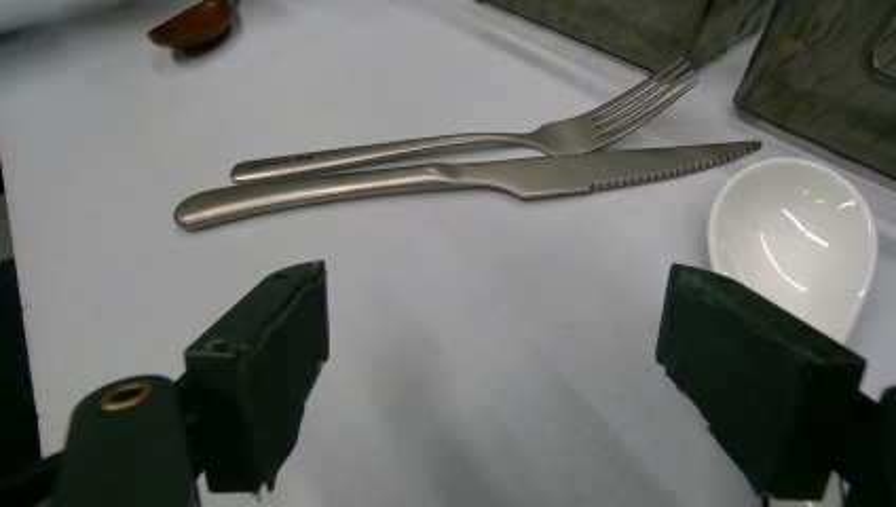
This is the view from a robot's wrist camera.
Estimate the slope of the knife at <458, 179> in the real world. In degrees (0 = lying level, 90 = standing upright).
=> 0°
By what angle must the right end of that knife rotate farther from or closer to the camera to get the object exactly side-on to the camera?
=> turn it 5° farther from the camera
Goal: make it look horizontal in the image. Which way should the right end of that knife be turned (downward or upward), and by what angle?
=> turn it 4° down
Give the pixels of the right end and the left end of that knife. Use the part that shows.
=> <759, 158> and <171, 200>
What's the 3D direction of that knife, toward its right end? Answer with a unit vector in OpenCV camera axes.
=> (0.99, -0.06, -0.10)
